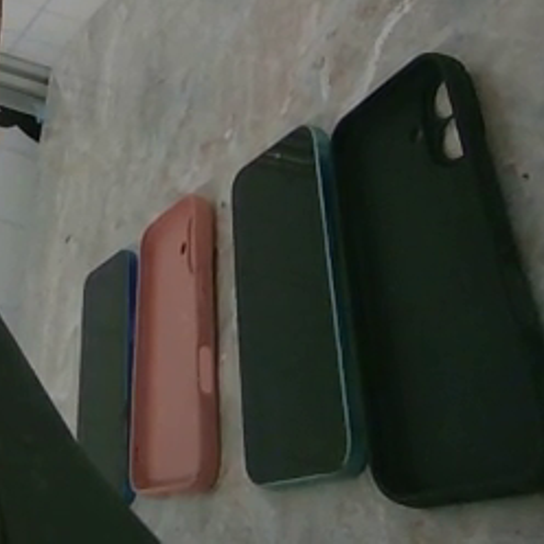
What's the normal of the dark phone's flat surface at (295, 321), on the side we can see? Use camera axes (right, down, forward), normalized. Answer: (-0.84, -0.18, -0.51)
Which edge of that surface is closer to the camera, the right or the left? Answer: Right
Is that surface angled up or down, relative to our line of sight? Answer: Up
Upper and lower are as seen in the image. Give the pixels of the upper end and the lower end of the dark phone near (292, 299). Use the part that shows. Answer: (280, 128) and (306, 491)
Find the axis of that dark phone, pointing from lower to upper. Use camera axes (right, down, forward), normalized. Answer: (-0.01, -0.94, 0.35)
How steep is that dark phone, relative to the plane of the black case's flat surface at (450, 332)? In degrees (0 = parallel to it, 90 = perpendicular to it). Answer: 1 degree
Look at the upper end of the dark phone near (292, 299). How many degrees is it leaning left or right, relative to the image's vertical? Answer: Left by 4 degrees
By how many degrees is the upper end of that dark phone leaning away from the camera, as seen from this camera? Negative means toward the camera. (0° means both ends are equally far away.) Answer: 20
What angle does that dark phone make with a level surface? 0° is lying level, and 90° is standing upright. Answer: 2 degrees
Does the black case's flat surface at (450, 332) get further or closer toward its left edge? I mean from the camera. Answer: Further
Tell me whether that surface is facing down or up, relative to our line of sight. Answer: Up
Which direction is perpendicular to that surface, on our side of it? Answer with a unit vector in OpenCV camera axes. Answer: (-0.85, -0.20, -0.49)
